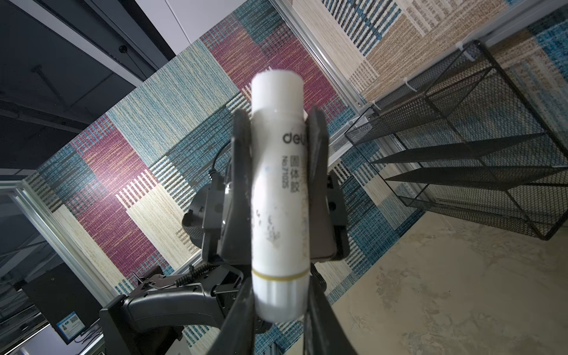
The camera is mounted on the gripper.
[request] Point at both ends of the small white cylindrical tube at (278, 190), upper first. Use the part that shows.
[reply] (277, 70) and (279, 321)
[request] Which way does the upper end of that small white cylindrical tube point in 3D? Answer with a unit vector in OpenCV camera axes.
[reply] [-0.01, -1.00, 0.02]
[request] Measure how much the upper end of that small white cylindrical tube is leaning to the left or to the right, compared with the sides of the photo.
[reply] 0 degrees.
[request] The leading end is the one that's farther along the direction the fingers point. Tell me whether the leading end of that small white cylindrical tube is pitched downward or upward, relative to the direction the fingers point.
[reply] Up.
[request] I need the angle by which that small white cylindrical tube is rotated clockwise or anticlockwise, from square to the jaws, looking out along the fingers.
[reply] 0 degrees.
